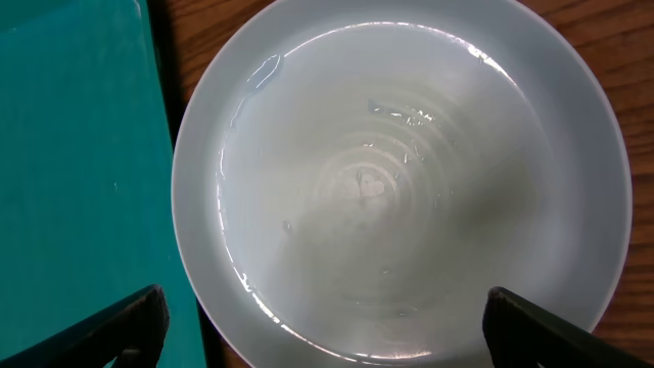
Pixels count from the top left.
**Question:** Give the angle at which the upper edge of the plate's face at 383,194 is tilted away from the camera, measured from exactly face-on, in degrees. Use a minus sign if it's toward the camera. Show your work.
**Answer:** Normal (right, down, forward): x=-0.28, y=0.06, z=-0.96
Result: -5

